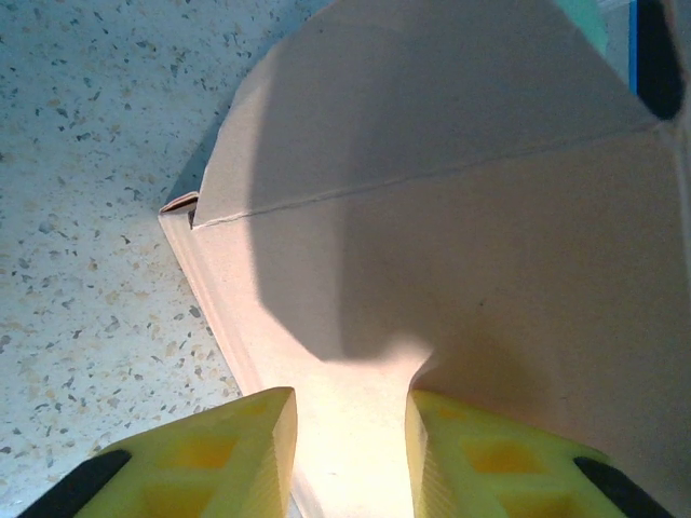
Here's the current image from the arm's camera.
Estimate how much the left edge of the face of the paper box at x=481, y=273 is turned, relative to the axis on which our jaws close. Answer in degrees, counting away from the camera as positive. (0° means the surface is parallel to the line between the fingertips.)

33

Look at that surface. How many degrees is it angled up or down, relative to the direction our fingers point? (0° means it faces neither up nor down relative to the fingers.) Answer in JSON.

{"direction": "down", "degrees": 1}

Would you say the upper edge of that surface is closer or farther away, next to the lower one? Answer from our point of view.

Closer

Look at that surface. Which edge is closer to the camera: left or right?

The right edge

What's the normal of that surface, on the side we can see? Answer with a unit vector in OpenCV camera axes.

(-0.56, 0.39, -0.73)

